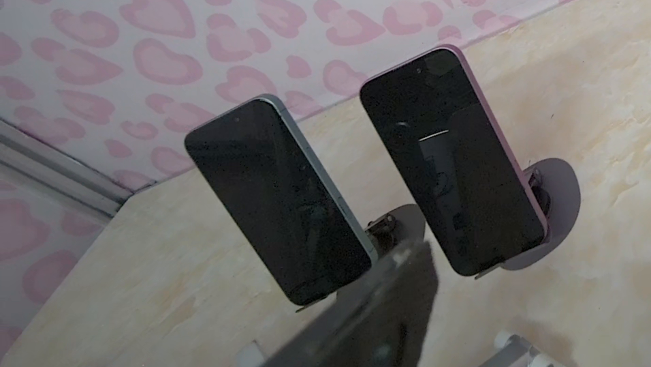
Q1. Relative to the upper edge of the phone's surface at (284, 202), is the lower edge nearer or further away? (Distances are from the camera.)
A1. further away

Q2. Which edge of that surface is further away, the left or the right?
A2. left

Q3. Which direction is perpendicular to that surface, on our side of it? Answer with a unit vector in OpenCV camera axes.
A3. (-0.47, 0.45, -0.76)

